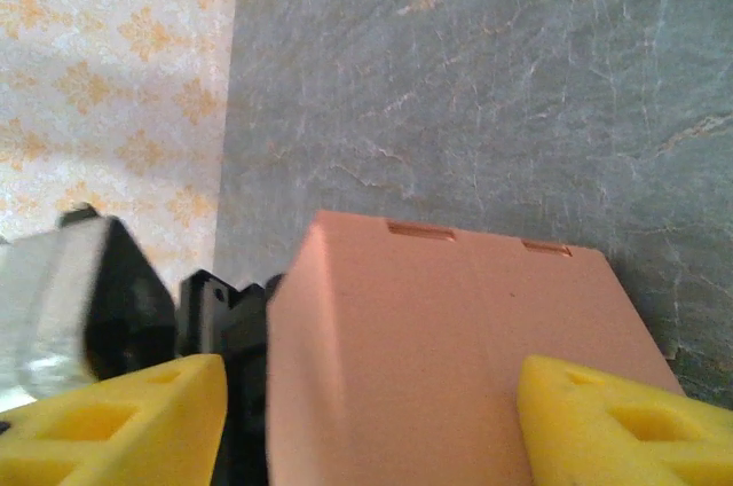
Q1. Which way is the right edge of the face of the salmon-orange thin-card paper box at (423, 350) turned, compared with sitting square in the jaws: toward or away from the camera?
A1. away from the camera

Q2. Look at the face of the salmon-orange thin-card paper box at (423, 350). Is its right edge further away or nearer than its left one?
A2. further away

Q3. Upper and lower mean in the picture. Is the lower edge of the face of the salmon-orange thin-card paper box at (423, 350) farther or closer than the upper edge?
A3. closer

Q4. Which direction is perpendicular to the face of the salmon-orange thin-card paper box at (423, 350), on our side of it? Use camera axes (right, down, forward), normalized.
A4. (0.35, -0.61, -0.71)

